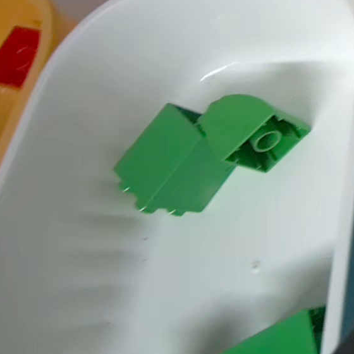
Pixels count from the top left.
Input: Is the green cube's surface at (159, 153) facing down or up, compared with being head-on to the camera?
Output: up
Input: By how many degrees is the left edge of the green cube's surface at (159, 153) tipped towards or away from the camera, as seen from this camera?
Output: 48° away
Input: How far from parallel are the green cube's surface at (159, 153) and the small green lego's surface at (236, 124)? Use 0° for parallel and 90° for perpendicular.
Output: 2°
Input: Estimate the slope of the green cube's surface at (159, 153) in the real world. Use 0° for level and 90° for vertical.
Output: 2°
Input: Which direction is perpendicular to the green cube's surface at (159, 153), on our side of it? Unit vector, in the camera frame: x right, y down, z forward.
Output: (-0.71, -0.18, -0.68)
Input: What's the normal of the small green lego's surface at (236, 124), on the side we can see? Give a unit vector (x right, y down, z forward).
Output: (-0.69, -0.20, -0.69)
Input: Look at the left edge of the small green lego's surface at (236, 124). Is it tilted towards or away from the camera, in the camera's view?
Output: away
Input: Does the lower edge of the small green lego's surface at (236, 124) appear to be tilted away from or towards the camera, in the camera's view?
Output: towards
